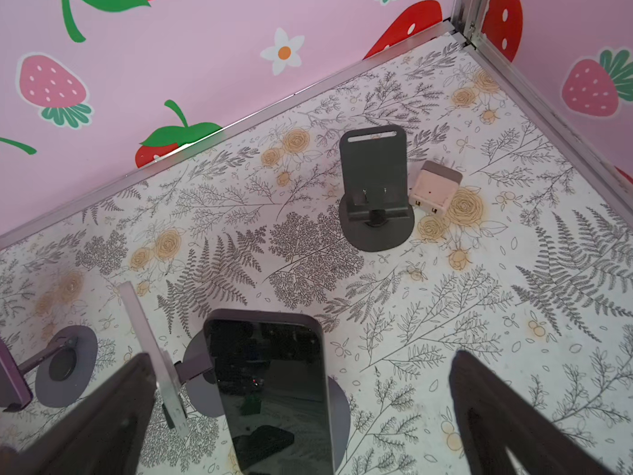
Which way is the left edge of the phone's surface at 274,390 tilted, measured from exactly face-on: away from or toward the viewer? away
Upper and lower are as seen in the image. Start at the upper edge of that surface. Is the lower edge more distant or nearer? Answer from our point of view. more distant
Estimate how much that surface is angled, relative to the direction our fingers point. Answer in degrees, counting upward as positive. 4
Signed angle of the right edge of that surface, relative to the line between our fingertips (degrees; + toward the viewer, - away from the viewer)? 11
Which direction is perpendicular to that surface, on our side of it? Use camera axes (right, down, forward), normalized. (-0.15, 0.49, -0.86)
